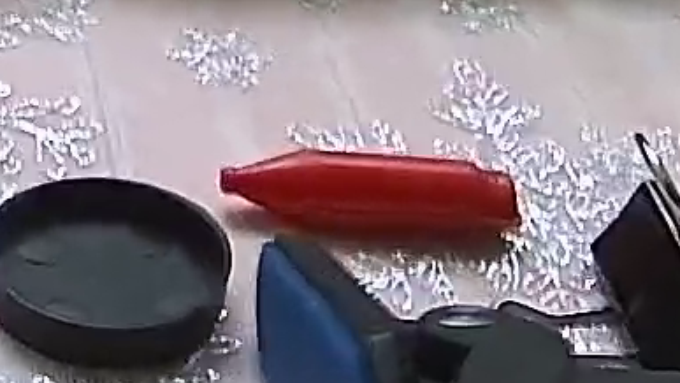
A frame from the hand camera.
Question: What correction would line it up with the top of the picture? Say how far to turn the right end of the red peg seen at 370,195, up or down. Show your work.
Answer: Ends: right 520,207; left 219,181
Result: turn it up by 5°

